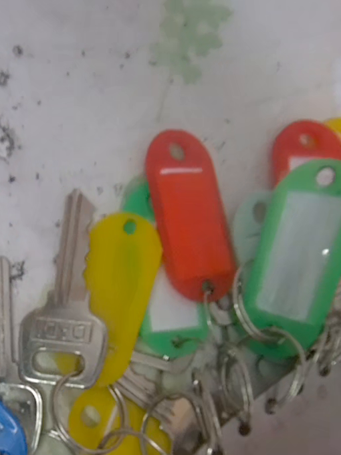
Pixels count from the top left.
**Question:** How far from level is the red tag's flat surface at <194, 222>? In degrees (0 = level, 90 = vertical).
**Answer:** 4 degrees.

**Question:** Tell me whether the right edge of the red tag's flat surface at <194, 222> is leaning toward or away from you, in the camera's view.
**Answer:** Away from me.

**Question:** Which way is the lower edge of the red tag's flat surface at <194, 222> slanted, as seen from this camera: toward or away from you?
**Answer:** Toward me.

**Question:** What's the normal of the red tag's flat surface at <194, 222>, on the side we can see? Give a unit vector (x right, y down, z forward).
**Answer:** [0.32, -0.36, -0.88]

